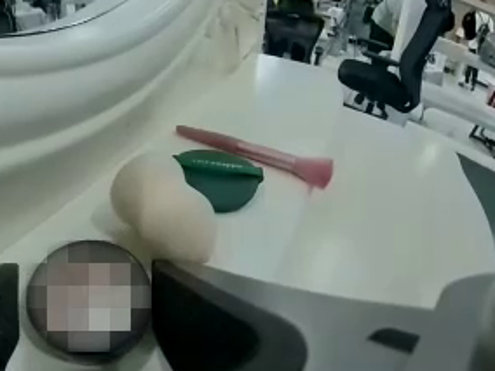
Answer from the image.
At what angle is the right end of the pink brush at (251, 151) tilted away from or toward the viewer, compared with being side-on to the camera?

6 degrees toward

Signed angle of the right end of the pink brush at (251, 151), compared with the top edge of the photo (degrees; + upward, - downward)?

-17

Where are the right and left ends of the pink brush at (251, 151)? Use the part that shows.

(332, 177) and (176, 129)

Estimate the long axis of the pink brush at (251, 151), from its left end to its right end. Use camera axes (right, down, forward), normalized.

(0.94, 0.35, -0.07)

